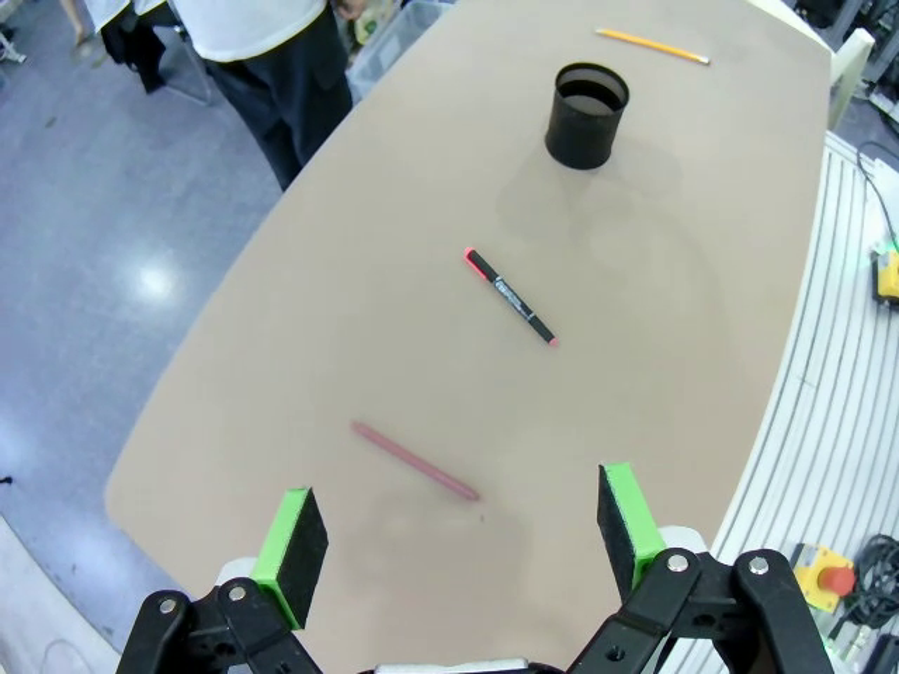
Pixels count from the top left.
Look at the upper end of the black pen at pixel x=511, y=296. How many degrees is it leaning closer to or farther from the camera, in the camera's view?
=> 14 degrees farther.
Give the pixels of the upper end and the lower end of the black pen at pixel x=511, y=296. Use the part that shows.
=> x=466, y=250 and x=556, y=344
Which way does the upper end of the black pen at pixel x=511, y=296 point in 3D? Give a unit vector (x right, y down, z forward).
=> (-0.64, -0.72, 0.26)
